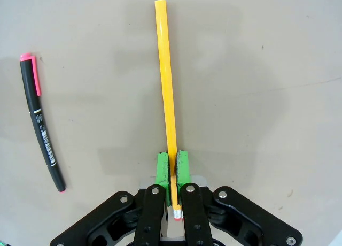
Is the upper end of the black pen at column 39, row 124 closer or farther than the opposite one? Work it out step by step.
Ends: upper column 26, row 53; lower column 63, row 191
Axis, lower to upper (right, down, forward): (-0.04, -0.92, -0.38)
Result: Closer.
